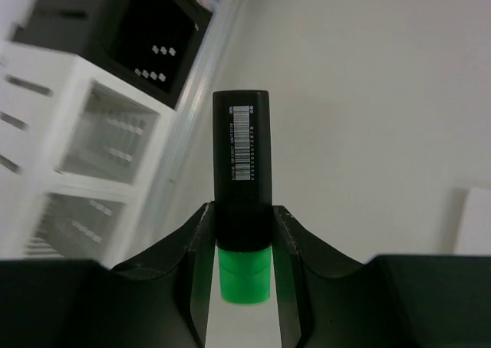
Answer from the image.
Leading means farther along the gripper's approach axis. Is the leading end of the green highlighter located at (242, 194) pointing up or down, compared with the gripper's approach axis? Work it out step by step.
Ends: upper (237, 90); lower (248, 303)
Axis, lower to upper (right, down, forward): [-0.05, -0.97, -0.22]
Fingers: [0.00, -0.77, 0.64]
Result: Up.
